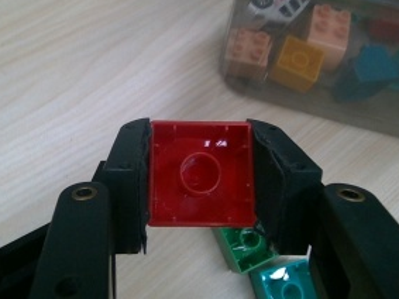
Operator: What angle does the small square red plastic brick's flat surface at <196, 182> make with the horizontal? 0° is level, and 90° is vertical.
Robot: 5 degrees.
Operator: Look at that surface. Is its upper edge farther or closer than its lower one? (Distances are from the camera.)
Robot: Farther.
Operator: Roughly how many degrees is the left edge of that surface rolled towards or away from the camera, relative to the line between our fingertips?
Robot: 1 degree towards the camera.
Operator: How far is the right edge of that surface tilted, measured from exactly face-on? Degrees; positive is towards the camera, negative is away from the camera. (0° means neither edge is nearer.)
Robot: -5
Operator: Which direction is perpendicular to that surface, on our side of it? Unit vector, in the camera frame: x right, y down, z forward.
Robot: (0.10, -0.25, -0.96)
